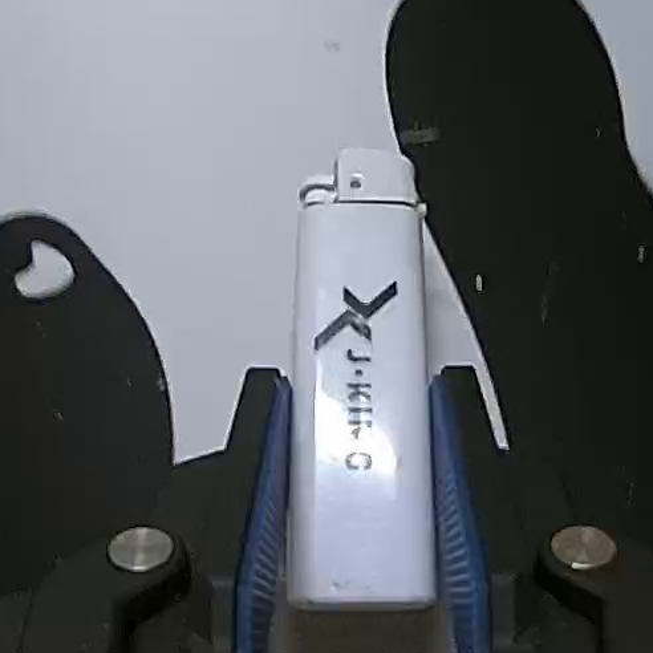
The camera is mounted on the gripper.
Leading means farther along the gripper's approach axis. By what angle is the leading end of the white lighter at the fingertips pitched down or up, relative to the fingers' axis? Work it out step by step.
Ends: upper column 362, row 149; lower column 366, row 609
Axis, lower to upper (right, down, forward): x=0.02, y=-0.90, z=0.44
Fingers: x=0.02, y=-0.42, z=0.91
Result: Up by 39°.
